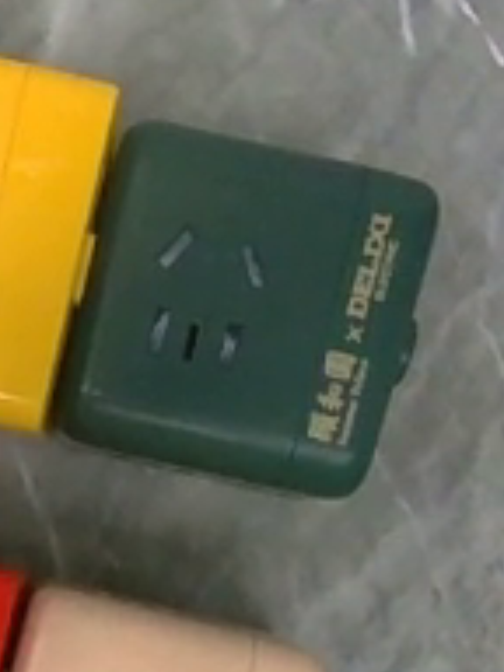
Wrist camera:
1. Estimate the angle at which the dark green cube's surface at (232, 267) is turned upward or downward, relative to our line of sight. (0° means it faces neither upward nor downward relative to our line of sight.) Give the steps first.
Normal (right, down, forward): x=0.11, y=-0.10, z=-0.99
Result: 8 degrees up
